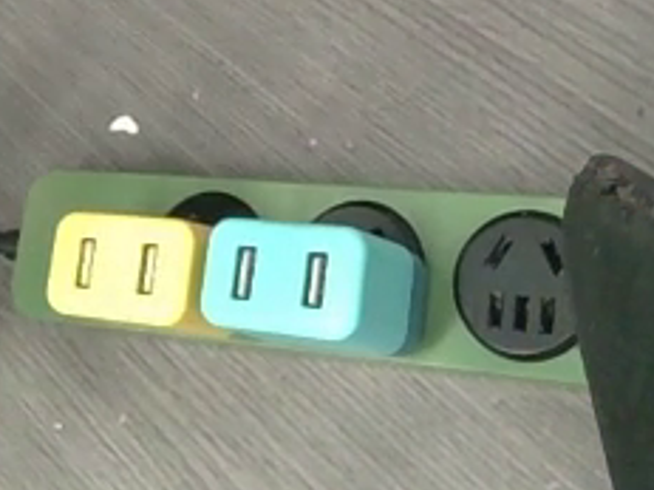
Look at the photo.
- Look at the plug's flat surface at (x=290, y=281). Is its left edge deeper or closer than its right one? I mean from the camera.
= deeper
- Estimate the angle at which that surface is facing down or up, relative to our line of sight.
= 5° up
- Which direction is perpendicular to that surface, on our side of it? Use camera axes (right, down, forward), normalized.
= (-0.39, -0.11, -0.92)
